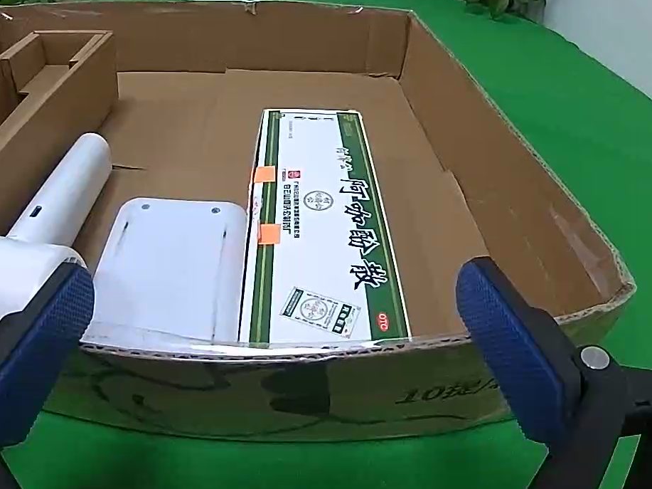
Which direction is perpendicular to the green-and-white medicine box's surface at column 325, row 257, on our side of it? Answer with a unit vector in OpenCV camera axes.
(0.07, -0.68, -0.73)
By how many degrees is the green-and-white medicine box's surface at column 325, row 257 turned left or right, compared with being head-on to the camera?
6 degrees right
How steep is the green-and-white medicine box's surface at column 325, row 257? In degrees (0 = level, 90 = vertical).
4 degrees
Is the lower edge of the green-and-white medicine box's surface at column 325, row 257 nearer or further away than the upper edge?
nearer
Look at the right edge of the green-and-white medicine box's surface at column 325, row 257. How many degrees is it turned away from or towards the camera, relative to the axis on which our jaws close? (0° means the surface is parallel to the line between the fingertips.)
0 degrees
